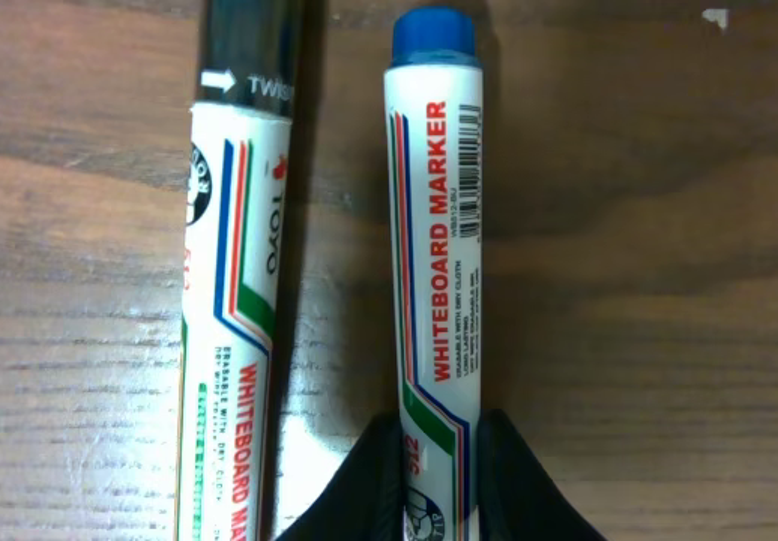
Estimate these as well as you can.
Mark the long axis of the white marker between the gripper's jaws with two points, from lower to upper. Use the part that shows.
(447, 540) and (430, 8)
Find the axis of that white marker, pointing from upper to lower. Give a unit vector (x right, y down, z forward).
(0.05, 0.98, 0.18)
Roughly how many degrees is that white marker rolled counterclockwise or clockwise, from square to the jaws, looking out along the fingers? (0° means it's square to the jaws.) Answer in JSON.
{"direction": "CCW", "degrees": 2}
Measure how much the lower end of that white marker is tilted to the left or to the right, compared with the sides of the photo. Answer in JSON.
{"direction": "right", "degrees": 2}
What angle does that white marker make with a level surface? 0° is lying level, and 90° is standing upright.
1°
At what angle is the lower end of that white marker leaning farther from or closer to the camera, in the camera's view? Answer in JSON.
{"direction": "farther", "degrees": 14}
